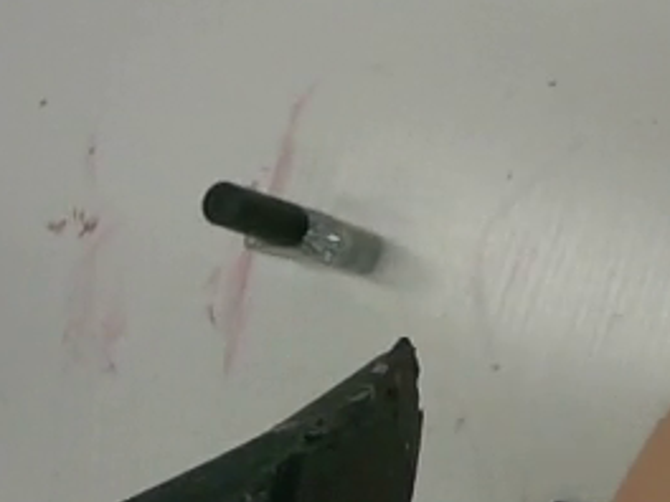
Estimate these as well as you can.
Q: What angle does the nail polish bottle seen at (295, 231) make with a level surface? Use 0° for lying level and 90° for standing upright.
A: 74°
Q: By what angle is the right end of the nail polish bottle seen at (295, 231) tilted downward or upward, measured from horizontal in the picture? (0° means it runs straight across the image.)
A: 18° downward
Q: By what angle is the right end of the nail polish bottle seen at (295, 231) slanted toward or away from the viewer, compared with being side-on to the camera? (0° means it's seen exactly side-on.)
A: 39° away from the viewer
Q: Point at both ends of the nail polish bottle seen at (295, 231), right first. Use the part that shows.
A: (382, 259) and (203, 201)
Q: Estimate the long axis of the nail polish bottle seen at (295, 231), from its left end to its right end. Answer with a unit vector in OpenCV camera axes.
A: x=0.72, y=0.24, z=0.65
